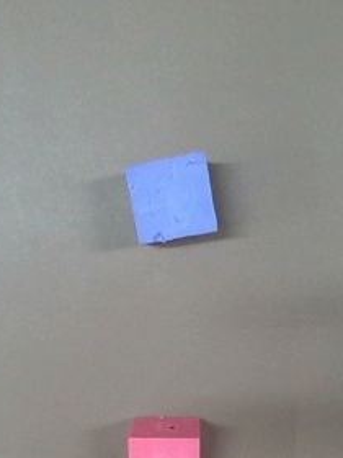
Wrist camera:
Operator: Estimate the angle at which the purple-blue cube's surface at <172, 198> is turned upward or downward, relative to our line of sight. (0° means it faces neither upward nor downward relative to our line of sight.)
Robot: up by 4°
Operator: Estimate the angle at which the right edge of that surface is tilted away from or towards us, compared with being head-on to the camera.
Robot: 0°
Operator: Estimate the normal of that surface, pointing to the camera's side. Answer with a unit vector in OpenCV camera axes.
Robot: (-0.01, -0.02, -1.00)
